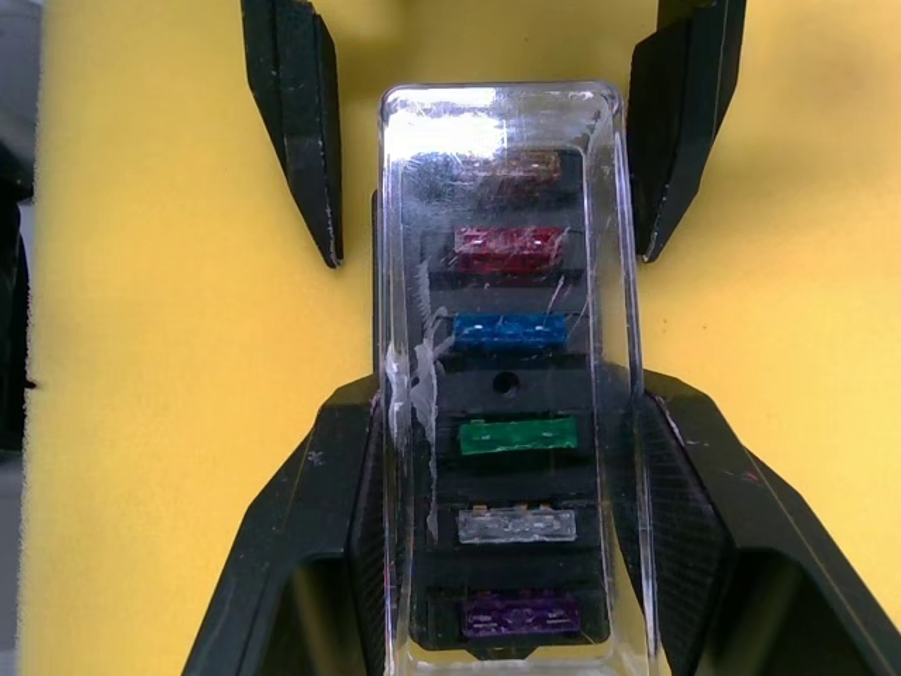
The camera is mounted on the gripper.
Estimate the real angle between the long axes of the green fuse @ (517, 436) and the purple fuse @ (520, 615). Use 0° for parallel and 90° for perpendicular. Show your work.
Ends: right (576, 431); left (459, 441)
Axis, left to right (right, down, forward): [1.00, -0.08, 0.00]
Other ends: right (578, 609); left (462, 620)
Other axis, left to right: [1.00, -0.09, 0.00]
Result: 0°
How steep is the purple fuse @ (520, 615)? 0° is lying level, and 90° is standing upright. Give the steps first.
Ends: right (578, 609); left (462, 620)
Axis, left to right (right, down, forward): [1.00, -0.09, 0.00]
Up: [0.03, -0.12, -0.99]
Result: 3°
